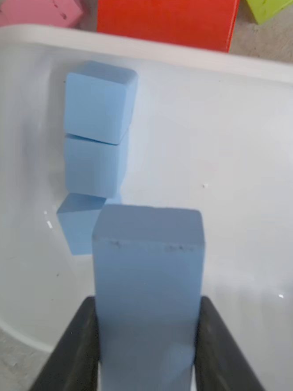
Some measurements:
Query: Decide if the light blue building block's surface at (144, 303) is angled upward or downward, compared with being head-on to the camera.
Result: down
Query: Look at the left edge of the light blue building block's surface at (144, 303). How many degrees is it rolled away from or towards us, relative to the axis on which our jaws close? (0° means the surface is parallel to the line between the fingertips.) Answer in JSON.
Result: {"direction": "away", "degrees": 2}
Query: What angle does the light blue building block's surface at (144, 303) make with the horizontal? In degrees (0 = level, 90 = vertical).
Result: 9°
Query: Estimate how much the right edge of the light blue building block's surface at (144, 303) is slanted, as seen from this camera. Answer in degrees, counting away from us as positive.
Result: -3
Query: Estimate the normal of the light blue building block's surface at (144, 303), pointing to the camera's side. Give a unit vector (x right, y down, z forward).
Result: (-0.04, 0.45, -0.89)
